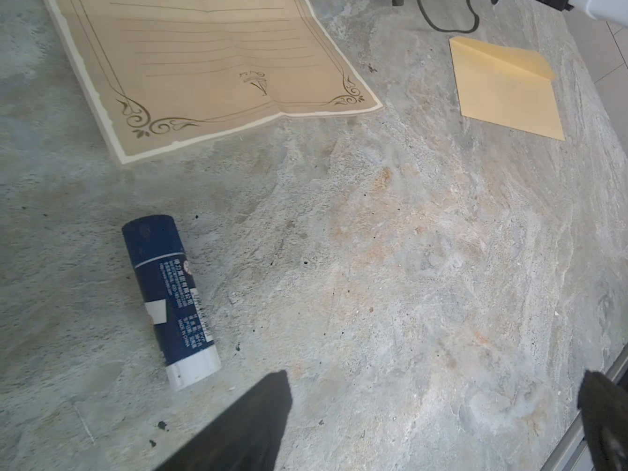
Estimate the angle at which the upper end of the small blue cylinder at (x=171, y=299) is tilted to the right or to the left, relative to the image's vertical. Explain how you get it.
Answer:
Ends: upper (x=148, y=216); lower (x=195, y=381)
Result: 16 degrees left
